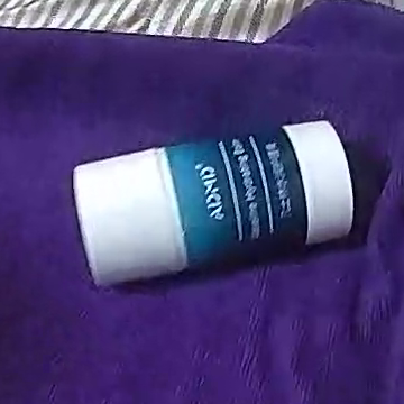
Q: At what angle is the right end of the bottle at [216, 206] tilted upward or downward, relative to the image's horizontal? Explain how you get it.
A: Ends: right [354, 180]; left [78, 235]
Result: Upward by 11 deg
